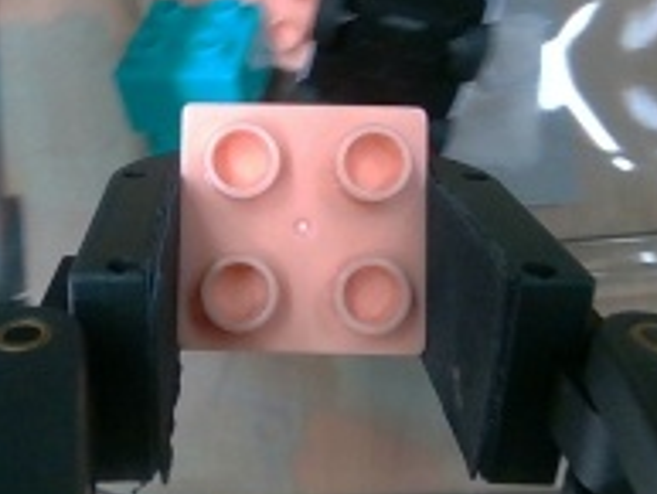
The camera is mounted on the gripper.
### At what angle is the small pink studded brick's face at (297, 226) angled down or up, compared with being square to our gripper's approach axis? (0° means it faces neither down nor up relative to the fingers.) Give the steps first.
Normal (right, down, forward): (0.12, 0.07, -0.99)
Fingers: (-0.14, -0.39, 0.91)
Result: Up by 19°.

